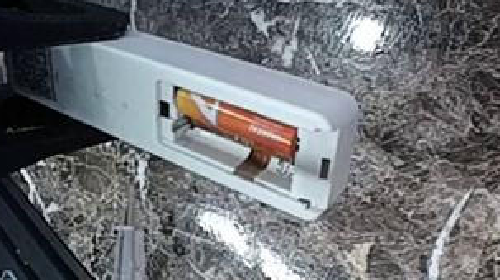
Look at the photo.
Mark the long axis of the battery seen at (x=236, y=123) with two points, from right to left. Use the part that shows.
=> (x=299, y=147) and (x=172, y=99)
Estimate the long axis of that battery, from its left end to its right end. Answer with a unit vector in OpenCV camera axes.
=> x=0.84, y=0.33, z=-0.42
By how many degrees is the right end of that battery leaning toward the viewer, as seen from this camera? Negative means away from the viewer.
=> 27
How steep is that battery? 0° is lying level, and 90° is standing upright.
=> 7 degrees
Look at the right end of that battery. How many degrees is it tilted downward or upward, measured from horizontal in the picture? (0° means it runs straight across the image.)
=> down by 21 degrees
